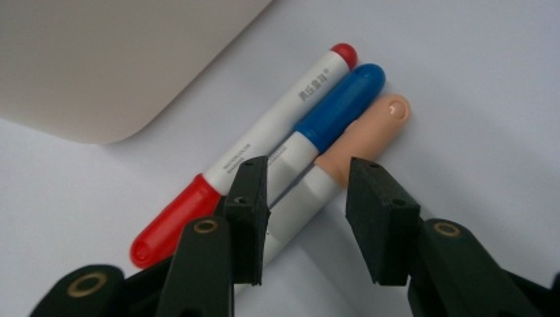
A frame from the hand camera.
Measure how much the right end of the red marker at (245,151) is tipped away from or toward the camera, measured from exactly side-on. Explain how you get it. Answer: Ends: right (352,48); left (131,260)
Axis, left to right (right, down, forward): [0.71, -0.69, 0.09]
Result: Away by 1 degree.
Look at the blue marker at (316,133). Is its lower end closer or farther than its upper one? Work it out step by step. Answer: Ends: lower (258,196); upper (378,65)
Axis, upper to lower (right, down, forward): [-0.68, 0.73, -0.10]
Result: Closer.
